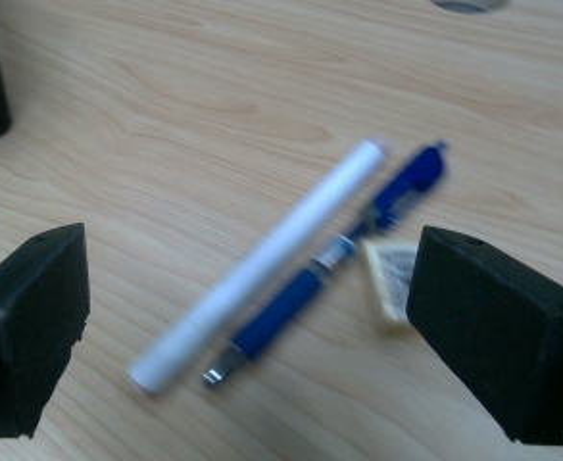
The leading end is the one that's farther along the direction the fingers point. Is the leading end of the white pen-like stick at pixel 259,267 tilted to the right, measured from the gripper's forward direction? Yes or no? yes
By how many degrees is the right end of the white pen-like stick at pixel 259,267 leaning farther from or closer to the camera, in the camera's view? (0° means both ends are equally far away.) 25 degrees farther
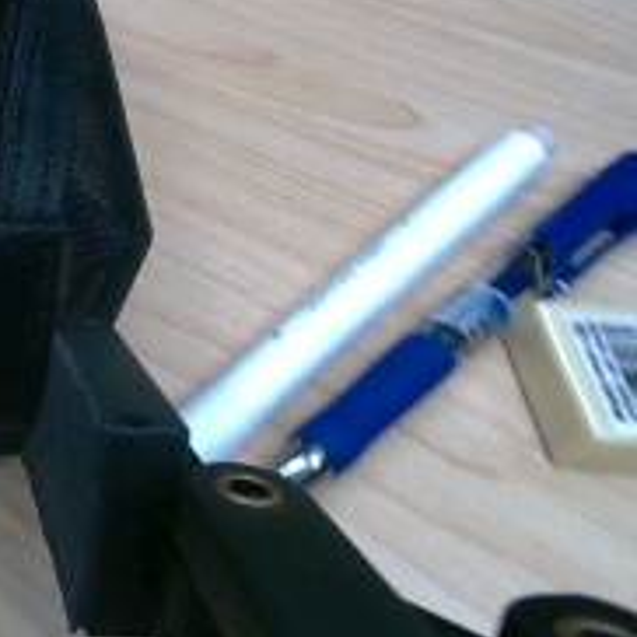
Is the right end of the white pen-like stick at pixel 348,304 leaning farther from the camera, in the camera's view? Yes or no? yes
